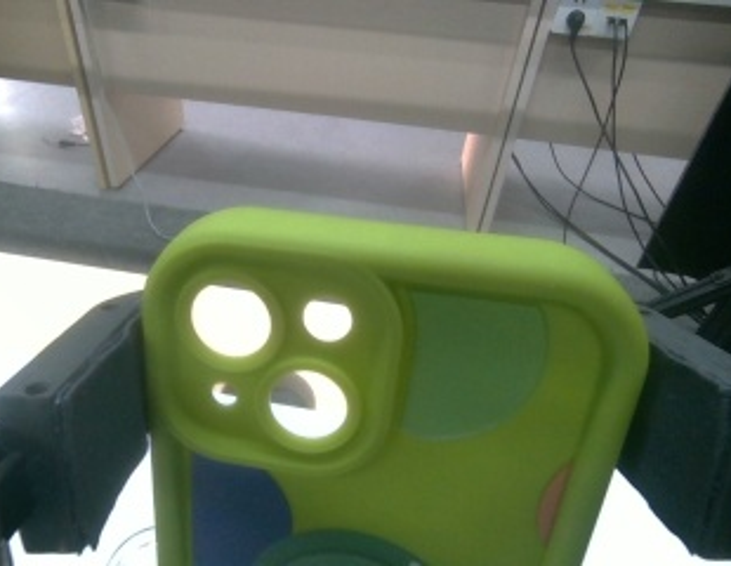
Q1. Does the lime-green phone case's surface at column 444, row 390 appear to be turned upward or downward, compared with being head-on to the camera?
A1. Down

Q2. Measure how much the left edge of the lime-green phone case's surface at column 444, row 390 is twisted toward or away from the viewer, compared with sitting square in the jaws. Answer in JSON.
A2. {"direction": "away", "degrees": 7}

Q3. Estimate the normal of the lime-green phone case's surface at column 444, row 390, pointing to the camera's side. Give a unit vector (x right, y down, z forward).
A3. [-0.03, 0.29, -0.96]

